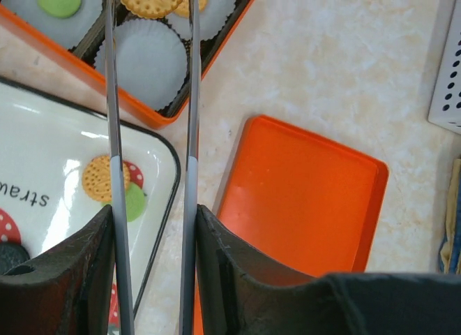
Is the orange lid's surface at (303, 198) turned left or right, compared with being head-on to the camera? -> right
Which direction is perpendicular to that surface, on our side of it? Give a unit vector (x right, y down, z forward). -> [0.40, 0.00, -0.92]
